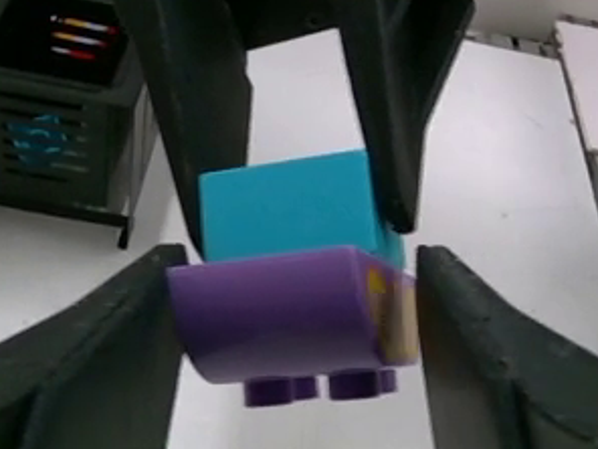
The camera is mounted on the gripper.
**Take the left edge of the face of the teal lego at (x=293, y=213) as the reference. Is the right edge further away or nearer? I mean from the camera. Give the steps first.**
Normal (right, down, forward): [-0.26, -0.04, -0.97]
Result: nearer

